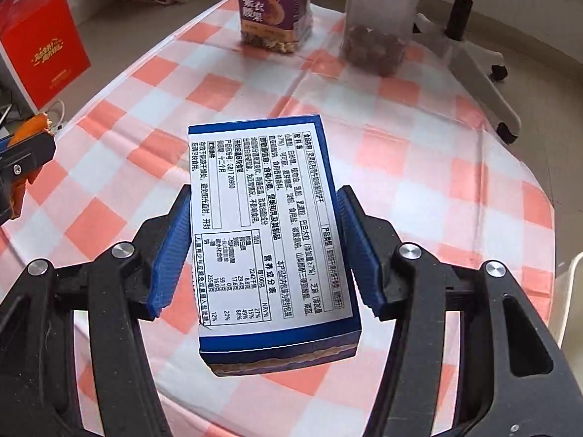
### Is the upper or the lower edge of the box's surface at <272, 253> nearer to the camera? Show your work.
Normal (right, down, forward): (0.09, -0.33, -0.94)
Result: The lower edge

